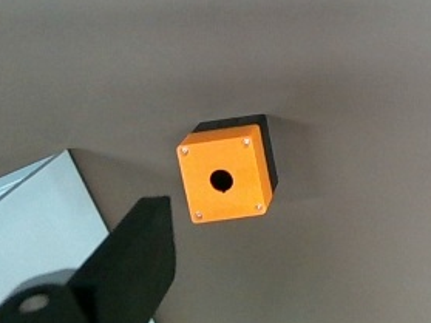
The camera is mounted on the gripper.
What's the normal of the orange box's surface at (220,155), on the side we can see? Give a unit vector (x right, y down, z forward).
[-0.28, 0.39, -0.88]
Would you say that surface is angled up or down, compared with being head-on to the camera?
Down.
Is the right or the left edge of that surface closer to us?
Right.
